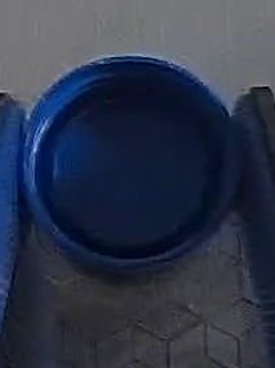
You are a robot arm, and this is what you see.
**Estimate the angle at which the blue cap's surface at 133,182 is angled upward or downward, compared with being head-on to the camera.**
Up by 3 degrees

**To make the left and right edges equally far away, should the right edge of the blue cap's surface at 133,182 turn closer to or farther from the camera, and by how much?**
Turn it farther from the camera by 6 degrees

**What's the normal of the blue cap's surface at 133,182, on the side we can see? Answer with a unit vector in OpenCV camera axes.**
(-0.09, -0.05, -0.99)

